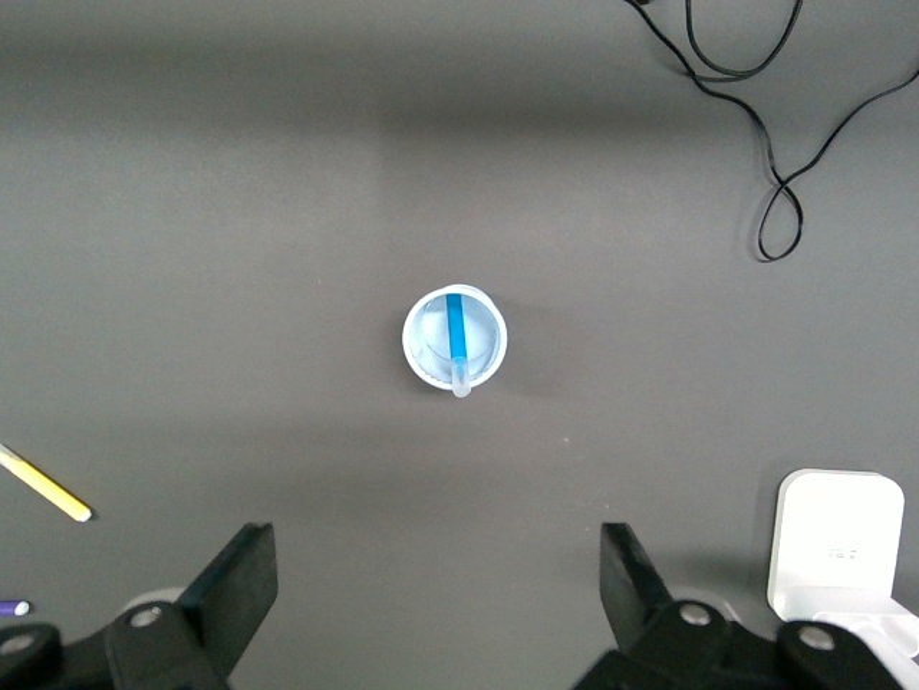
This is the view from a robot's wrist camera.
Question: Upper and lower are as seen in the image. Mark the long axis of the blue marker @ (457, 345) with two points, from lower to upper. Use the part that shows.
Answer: (461, 397) and (453, 293)

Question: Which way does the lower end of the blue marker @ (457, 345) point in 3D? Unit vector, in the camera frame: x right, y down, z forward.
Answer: [0.06, 0.79, -0.61]

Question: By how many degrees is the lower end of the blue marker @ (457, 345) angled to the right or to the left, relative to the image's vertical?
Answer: 4 degrees right

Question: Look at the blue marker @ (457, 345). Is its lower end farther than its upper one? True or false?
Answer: False

